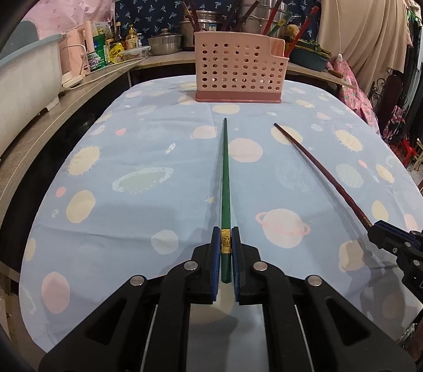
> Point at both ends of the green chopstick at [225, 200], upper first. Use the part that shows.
[225, 118] and [226, 283]
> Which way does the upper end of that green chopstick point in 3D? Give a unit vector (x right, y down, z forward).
(0.06, -0.69, 0.73)
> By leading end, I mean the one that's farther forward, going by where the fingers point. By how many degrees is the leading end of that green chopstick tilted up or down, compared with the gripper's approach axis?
28° up.
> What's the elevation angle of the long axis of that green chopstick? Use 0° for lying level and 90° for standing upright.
7°.
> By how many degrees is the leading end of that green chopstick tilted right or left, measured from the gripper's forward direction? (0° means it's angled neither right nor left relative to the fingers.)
0°.
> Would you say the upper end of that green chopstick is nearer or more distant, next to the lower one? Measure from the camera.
More distant.
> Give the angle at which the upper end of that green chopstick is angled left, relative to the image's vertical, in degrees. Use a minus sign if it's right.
0
